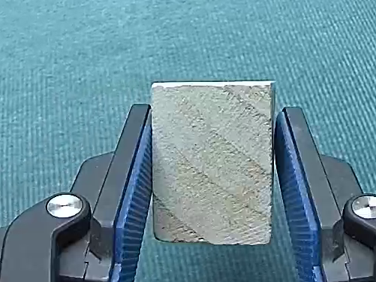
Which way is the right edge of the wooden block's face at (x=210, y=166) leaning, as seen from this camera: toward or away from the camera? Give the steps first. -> Normal (right, down, forward): (-0.20, 0.01, -0.98)
Result: Toward.
